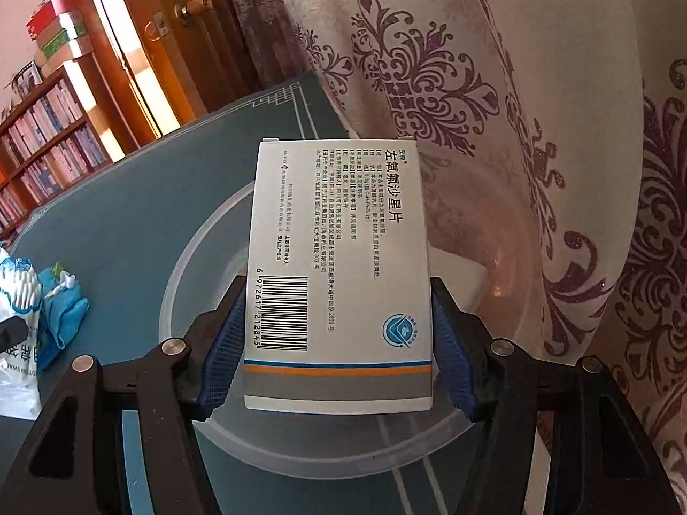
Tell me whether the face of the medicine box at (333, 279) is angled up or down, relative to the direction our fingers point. Up
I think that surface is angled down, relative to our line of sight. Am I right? No
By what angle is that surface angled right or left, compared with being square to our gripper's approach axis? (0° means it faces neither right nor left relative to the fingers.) 5° left
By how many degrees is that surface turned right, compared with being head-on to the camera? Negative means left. -4
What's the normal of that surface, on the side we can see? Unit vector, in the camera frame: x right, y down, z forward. x=-0.04, y=-0.23, z=-0.97
